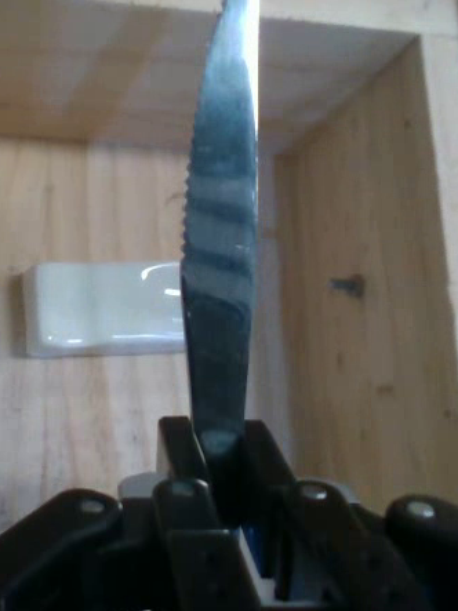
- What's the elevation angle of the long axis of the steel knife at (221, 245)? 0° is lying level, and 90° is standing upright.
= 24°
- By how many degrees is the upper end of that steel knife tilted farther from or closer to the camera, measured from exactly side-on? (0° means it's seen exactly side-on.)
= Closer by 3°
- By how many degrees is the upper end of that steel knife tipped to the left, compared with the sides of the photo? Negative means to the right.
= -2
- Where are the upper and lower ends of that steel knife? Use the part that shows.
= (229, 0) and (216, 475)
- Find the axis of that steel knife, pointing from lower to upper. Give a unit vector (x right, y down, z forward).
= x=0.02, y=-0.99, z=-0.12
